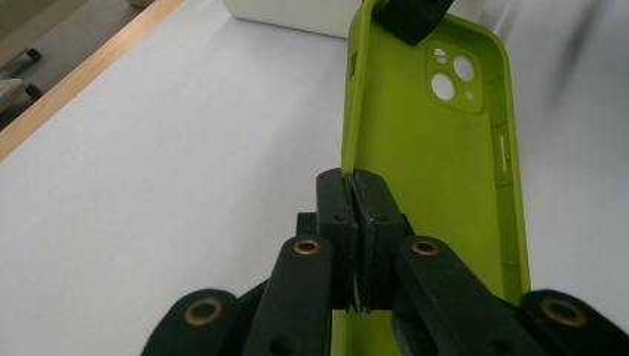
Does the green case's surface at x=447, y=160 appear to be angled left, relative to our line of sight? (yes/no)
No.
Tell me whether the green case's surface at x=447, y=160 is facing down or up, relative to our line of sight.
Up.
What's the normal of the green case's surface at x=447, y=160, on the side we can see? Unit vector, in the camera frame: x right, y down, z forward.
[0.24, -0.19, -0.95]
